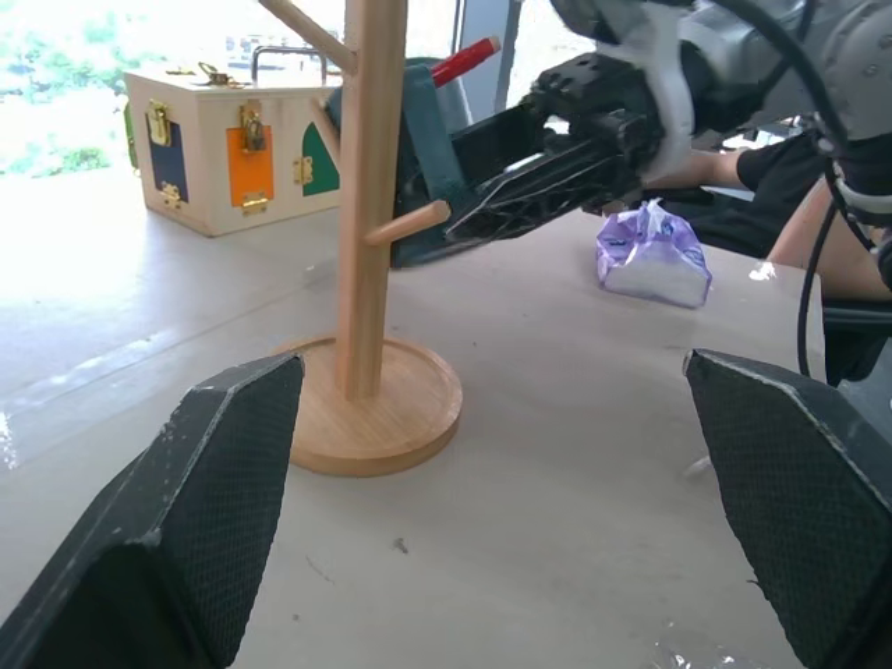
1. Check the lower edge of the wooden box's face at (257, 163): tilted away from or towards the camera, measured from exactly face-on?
away
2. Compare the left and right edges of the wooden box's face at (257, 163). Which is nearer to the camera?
left
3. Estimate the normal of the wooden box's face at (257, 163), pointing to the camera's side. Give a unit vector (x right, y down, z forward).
x=0.78, y=0.41, z=-0.48
